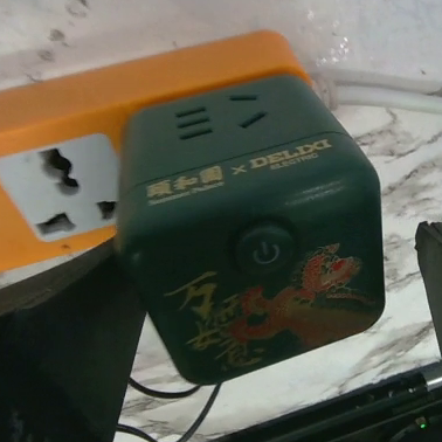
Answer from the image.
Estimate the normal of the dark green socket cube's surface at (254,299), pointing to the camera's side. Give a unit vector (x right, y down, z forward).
(0.11, 0.58, -0.80)
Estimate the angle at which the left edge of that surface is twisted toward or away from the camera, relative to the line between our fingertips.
Toward by 16°
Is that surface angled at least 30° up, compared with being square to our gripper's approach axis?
No
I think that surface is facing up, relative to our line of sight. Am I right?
No
